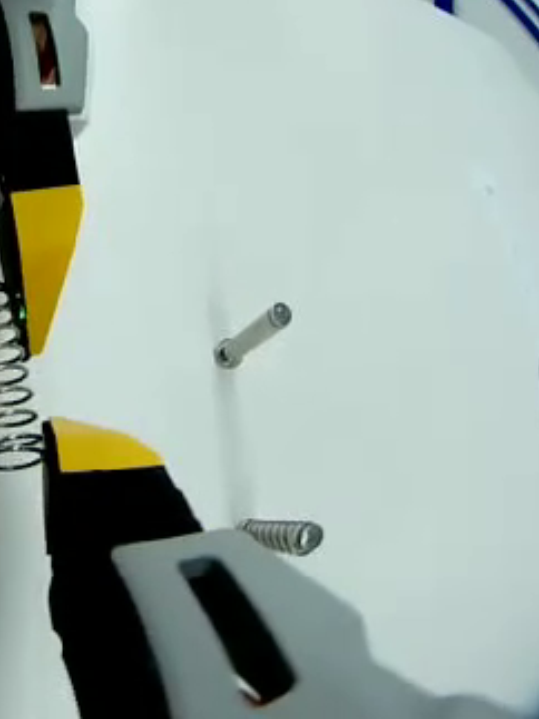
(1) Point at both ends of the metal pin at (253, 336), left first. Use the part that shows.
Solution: (216, 362) and (289, 308)
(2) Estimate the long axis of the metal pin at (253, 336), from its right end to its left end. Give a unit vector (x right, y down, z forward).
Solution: x=-0.50, y=0.29, z=0.82
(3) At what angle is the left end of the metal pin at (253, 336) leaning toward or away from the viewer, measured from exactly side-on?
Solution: 56 degrees away from the viewer
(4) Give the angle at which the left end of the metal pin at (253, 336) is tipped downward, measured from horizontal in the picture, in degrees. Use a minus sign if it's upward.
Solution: 37
